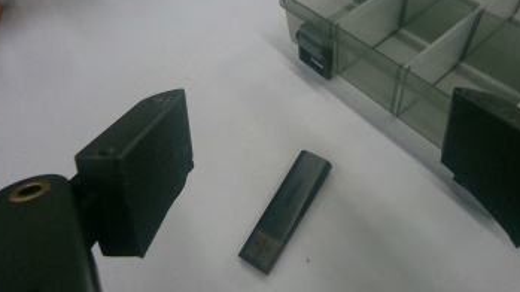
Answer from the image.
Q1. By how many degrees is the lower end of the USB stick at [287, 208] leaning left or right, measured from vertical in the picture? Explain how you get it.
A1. Ends: lower [253, 266]; upper [317, 155]
Result: 30 deg left

